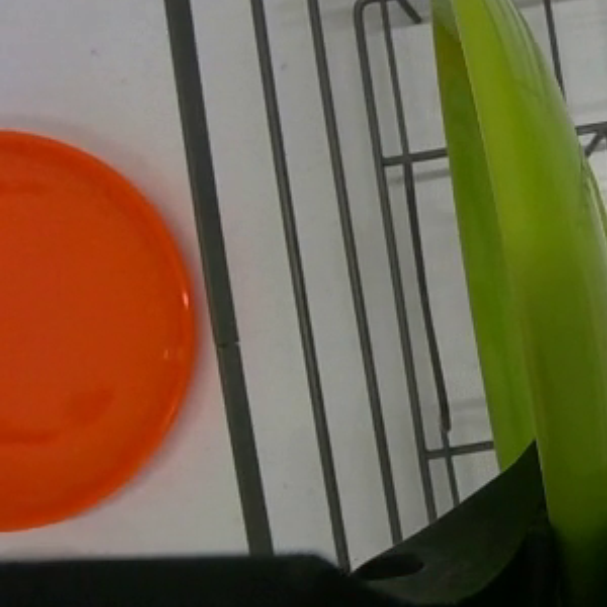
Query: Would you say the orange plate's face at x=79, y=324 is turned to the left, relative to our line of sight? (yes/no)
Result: yes
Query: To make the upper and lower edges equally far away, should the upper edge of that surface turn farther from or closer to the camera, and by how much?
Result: turn it 2 deg farther from the camera
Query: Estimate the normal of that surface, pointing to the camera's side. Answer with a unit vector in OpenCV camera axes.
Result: x=-0.41, y=0.00, z=-0.91
